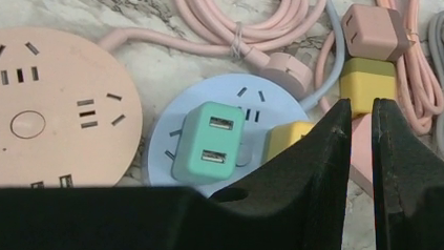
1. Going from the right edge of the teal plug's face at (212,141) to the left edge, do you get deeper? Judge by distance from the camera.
no
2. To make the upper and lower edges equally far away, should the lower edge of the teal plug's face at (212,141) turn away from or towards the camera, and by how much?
turn it 6 degrees away from the camera
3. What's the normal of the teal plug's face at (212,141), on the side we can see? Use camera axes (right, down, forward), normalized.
x=0.25, y=-0.14, z=-0.96
